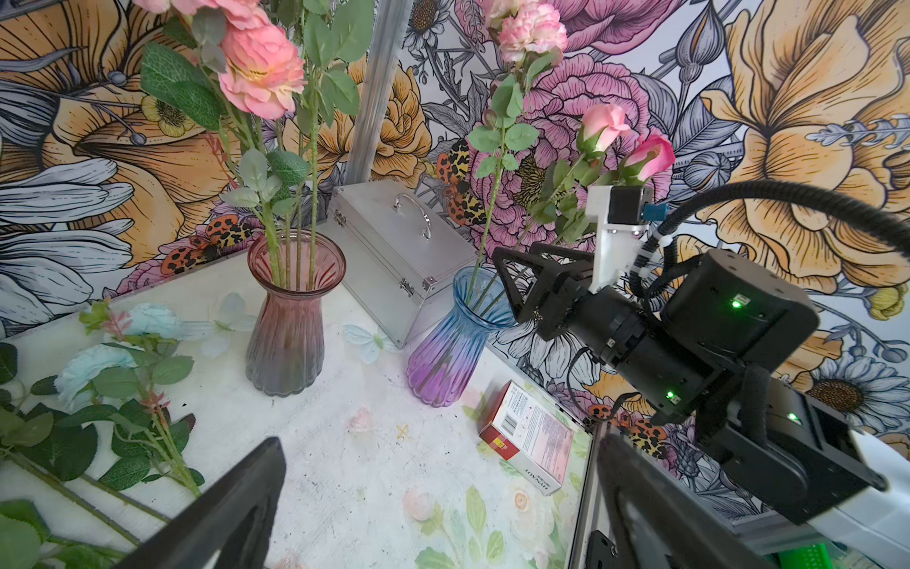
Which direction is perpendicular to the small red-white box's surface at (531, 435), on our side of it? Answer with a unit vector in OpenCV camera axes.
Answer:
(0.40, -0.68, -0.61)
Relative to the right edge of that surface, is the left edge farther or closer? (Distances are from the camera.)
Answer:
Closer
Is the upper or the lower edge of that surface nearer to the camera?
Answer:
The lower edge
